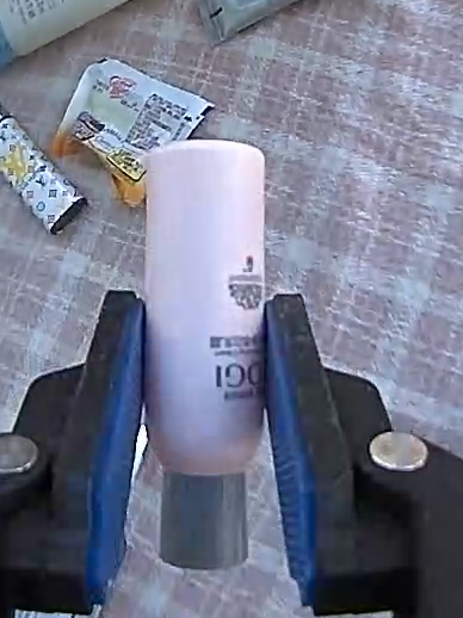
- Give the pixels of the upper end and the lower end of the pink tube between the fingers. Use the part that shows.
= (208,137) and (202,570)
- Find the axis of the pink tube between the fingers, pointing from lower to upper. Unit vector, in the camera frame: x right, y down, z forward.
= x=0.01, y=-1.00, z=-0.07
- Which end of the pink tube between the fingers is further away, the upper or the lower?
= The lower end
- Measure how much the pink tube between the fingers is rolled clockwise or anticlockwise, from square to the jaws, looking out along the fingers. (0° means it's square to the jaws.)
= 1 deg clockwise
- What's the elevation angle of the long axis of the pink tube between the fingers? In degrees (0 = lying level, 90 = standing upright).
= 11 deg
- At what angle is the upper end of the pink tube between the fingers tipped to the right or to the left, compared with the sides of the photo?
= 1 deg to the right
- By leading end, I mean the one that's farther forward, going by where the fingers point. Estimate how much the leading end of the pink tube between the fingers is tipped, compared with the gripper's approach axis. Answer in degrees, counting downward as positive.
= -65
